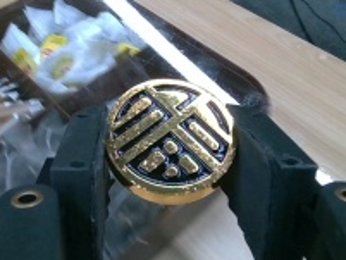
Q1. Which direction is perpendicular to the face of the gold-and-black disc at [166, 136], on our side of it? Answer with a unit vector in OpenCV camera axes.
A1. x=0.02, y=-0.46, z=-0.89

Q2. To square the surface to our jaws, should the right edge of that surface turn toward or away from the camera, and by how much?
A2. turn it away from the camera by 4 degrees

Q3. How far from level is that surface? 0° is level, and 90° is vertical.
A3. 10 degrees

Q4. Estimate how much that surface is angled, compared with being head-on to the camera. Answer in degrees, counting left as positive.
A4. 0

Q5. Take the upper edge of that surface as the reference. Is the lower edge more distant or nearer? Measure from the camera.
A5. nearer

